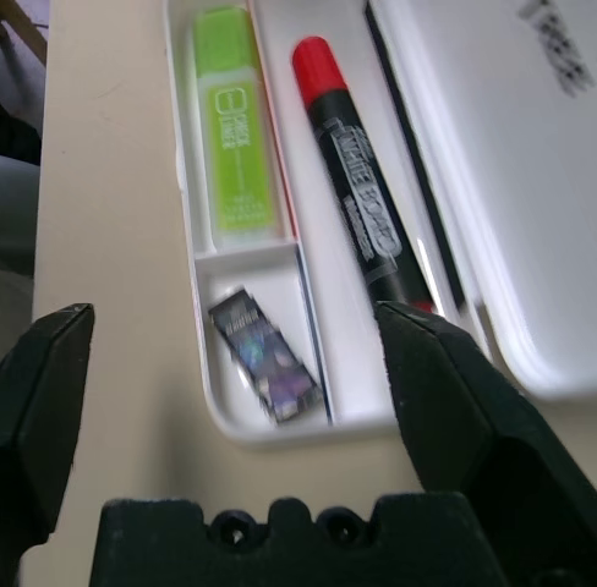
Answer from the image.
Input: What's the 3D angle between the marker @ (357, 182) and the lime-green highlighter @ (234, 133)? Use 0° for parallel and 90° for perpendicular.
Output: 7°.
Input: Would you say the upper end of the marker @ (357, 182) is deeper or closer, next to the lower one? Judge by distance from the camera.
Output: Deeper.
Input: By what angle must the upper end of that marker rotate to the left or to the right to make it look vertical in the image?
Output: Turn it right by 20°.
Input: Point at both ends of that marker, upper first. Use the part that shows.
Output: (305, 38) and (405, 319)
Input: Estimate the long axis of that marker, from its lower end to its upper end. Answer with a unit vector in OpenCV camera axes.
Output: x=-0.23, y=-0.91, z=0.35
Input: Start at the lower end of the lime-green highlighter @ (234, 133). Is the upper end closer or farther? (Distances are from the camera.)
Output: Farther.
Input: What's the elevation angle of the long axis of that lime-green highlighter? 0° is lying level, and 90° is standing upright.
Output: 1°.
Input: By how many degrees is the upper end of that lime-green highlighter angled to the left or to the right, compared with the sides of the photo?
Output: Left by 6°.
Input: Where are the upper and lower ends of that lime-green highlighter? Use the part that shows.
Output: (222, 7) and (246, 245)
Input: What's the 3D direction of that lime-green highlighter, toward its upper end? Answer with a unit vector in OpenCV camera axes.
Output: x=-0.12, y=-0.94, z=0.33
